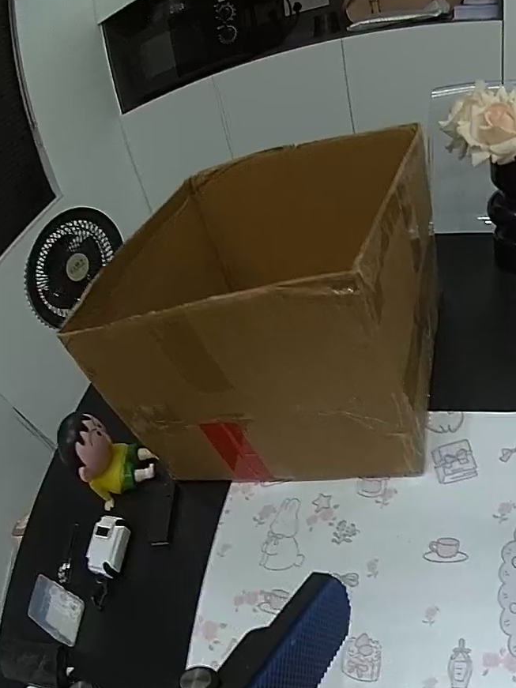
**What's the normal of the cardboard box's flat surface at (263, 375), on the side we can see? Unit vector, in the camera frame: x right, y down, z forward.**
x=-0.29, y=0.70, z=-0.65

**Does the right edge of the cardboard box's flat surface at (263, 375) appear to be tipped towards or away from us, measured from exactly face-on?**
towards

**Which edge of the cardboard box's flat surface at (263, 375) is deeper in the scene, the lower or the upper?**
lower

